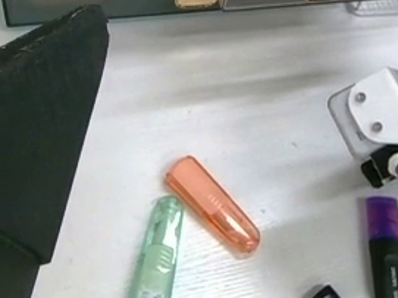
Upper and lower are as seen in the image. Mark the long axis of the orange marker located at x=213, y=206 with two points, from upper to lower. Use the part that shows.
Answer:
x=174, y=164 and x=254, y=250
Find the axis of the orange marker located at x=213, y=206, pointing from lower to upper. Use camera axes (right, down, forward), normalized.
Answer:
x=-0.69, y=-0.69, z=0.20
